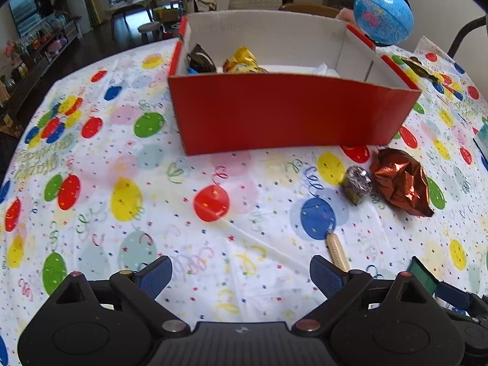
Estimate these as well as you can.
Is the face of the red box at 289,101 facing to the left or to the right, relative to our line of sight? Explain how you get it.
Normal (right, down, forward): x=0.12, y=0.88, z=-0.46
Result: Right.
